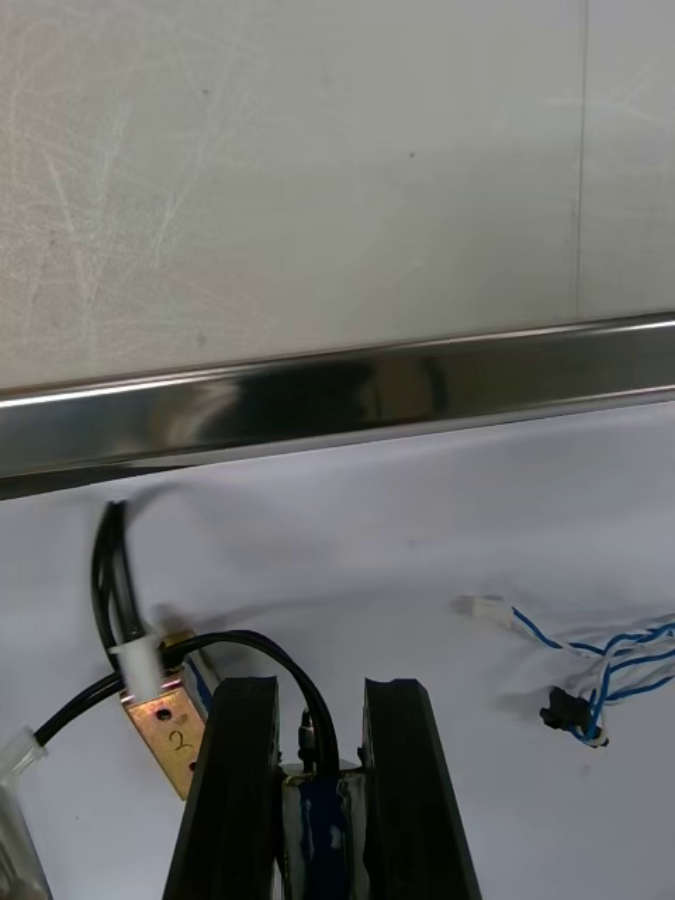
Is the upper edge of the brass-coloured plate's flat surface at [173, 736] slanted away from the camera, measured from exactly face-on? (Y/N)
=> N
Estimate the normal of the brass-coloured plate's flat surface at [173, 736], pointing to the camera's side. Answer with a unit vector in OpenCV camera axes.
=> (0.12, 0.36, -0.92)
